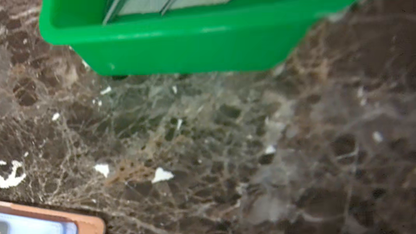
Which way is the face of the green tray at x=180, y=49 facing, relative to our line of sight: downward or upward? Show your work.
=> Normal (right, down, forward): (-0.14, 0.97, -0.20)
Result: Down.
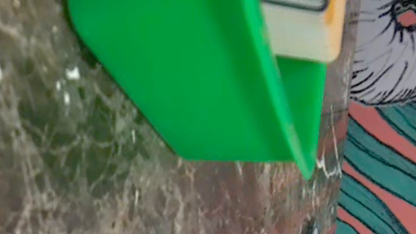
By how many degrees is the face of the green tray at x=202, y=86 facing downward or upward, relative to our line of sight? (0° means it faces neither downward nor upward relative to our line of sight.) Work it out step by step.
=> Normal (right, down, forward): (-0.23, 0.90, -0.36)
Result: Down by 66°.
